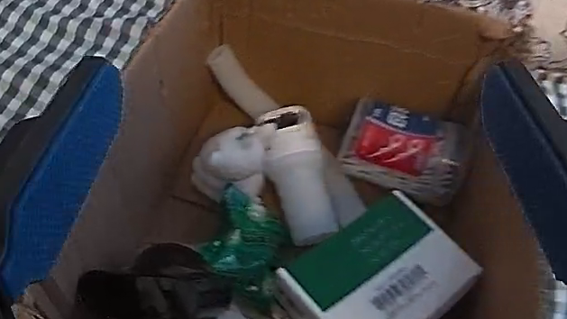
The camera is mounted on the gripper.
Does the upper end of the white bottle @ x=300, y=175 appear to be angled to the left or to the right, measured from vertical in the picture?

Left.

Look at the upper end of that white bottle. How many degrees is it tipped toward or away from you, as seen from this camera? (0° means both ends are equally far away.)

Away by 21°.

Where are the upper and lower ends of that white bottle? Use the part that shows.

x=284, y=107 and x=317, y=242

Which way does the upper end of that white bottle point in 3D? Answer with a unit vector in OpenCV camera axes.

x=-0.19, y=-0.90, z=0.39

